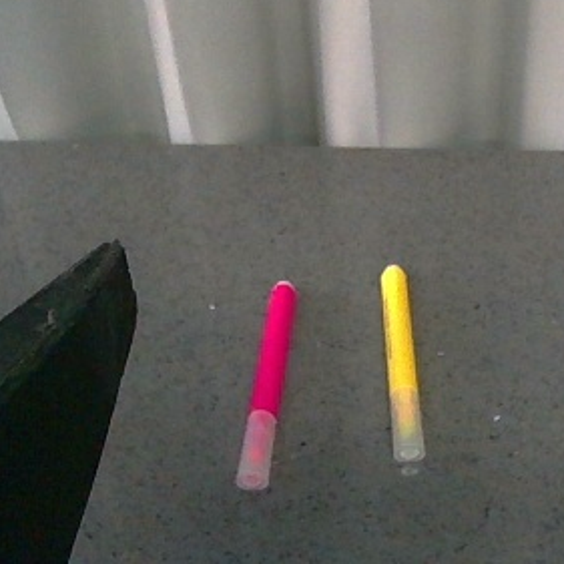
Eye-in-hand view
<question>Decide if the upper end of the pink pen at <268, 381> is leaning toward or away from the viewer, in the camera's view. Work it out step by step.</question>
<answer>Ends: upper <286, 281>; lower <249, 489>
Axis, lower to upper (right, down, forward): [0.13, -0.71, 0.69]
Result: away</answer>
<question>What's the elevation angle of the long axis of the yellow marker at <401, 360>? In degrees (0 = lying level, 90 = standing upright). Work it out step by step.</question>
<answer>Ends: upper <393, 265>; lower <409, 462>
Axis, lower to upper (right, down, forward): [0.05, -0.69, 0.72]
Up: [-0.09, -0.74, -0.66]
Result: 2°</answer>
